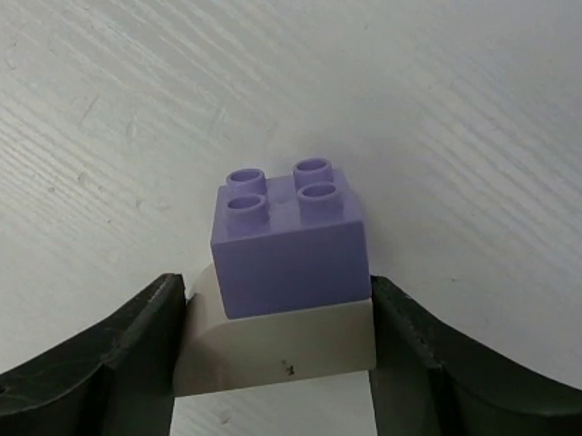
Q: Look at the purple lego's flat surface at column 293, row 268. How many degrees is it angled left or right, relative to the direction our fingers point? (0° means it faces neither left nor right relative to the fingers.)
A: 4° right.
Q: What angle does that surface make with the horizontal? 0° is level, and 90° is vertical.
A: 12°.
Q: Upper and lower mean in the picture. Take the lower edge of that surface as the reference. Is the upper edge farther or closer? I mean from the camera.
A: Closer.
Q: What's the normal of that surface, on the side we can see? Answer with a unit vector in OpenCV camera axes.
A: [0.07, 0.39, -0.92]
